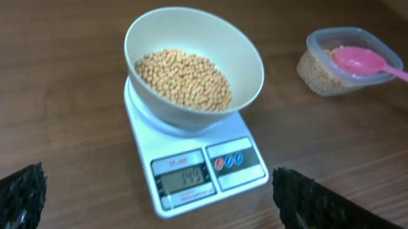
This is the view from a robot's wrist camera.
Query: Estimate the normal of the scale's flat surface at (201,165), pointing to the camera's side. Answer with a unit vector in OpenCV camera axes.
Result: x=0.37, y=-0.41, z=-0.84
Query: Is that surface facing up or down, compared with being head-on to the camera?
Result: up
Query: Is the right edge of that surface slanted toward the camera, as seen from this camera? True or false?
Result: false
